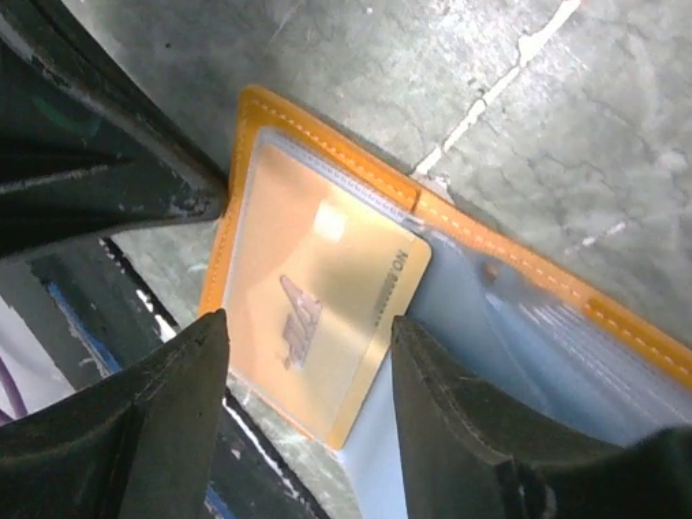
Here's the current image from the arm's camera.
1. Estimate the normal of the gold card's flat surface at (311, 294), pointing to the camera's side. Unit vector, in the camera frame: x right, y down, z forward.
(-0.57, 0.36, -0.74)
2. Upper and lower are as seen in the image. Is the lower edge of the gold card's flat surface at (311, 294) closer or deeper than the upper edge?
deeper
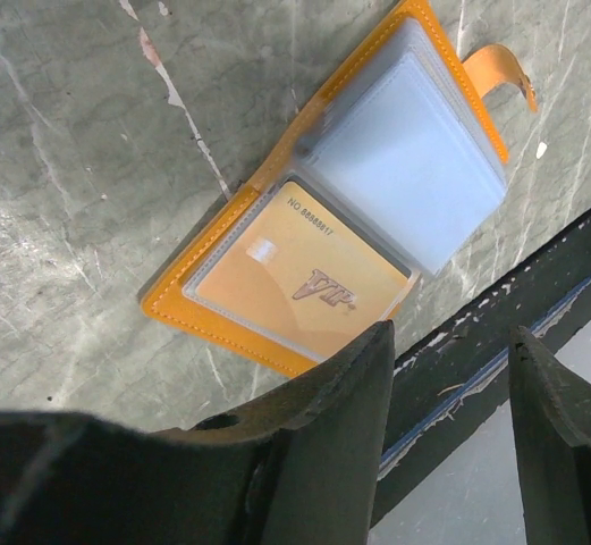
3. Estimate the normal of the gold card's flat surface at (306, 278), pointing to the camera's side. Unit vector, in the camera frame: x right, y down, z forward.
(0.42, 0.44, -0.79)
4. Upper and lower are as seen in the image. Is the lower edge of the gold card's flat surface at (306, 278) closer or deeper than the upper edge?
deeper
